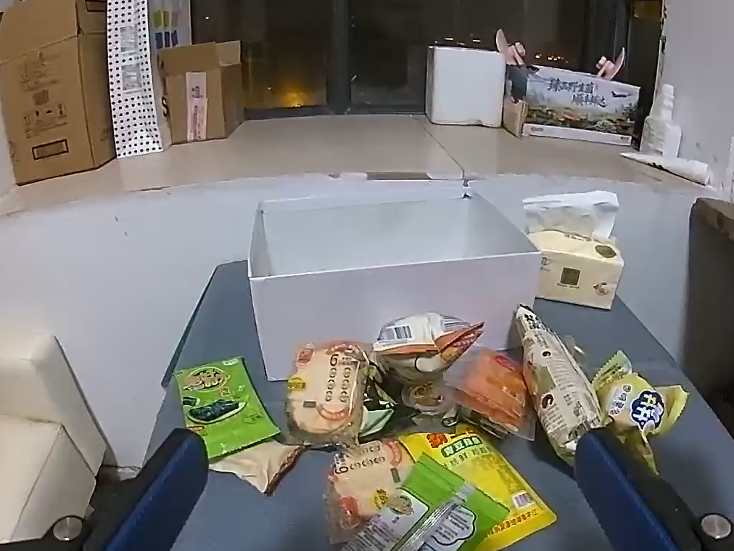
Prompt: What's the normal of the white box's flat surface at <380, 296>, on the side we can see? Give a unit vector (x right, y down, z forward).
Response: (0.17, 0.50, -0.85)

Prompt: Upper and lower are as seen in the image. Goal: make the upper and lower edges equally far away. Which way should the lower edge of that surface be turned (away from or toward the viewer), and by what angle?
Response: Turn it 33° toward the viewer

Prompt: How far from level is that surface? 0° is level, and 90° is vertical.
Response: 89°

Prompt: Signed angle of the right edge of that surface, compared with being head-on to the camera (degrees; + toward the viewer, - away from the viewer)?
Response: -14

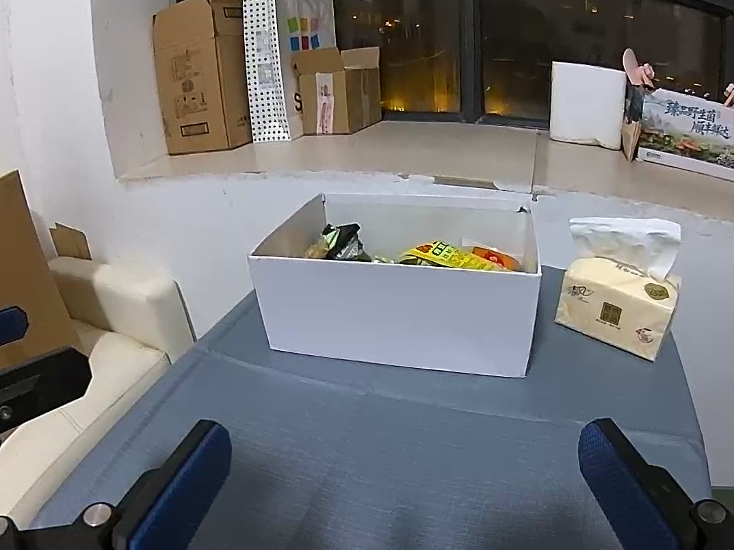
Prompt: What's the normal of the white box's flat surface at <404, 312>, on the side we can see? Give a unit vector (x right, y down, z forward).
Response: (-0.27, 0.49, -0.83)

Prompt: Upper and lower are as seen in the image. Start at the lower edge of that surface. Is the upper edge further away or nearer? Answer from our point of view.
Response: Nearer

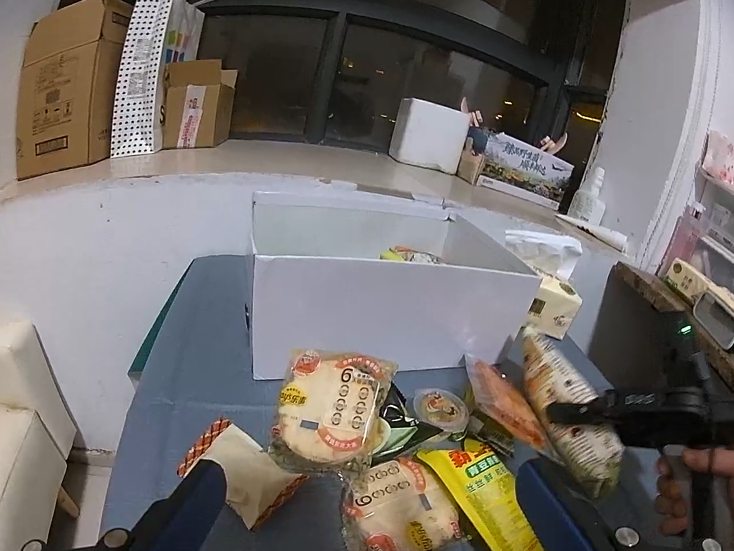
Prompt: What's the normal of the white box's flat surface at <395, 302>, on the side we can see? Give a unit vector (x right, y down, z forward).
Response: (0.29, 0.47, -0.83)

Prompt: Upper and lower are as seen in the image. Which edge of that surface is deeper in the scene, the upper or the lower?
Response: Lower

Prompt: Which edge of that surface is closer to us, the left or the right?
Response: Left

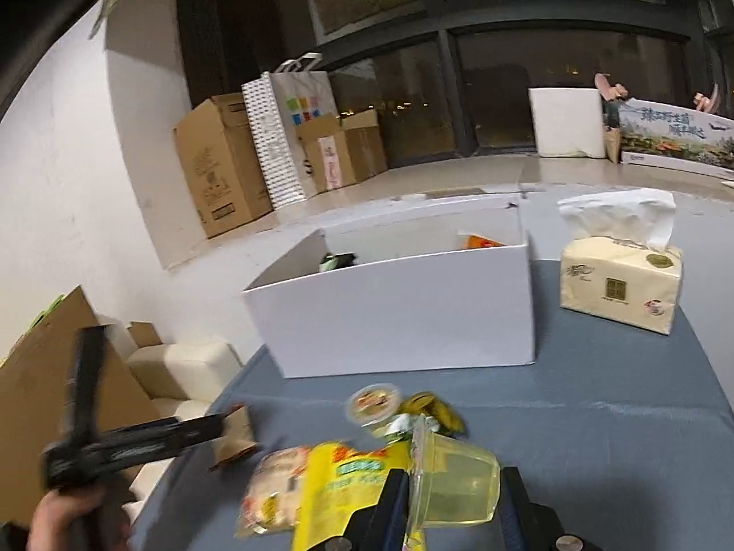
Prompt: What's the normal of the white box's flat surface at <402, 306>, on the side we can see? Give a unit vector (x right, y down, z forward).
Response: (-0.30, 0.44, -0.85)

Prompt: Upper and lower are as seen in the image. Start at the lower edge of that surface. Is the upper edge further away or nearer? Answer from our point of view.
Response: Nearer

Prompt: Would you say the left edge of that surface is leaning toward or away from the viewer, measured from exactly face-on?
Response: Away

